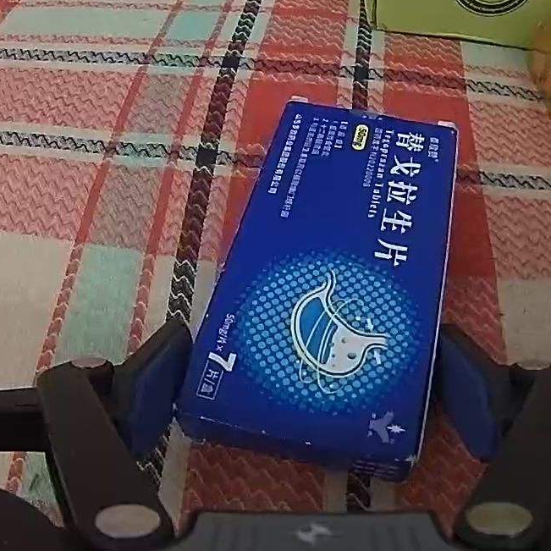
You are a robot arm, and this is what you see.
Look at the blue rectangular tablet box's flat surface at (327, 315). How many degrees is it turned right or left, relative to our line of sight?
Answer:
Left by 1 degree.
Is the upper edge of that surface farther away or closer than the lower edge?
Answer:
Farther away.
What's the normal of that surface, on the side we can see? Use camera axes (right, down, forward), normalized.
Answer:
x=-0.09, y=-0.58, z=-0.81
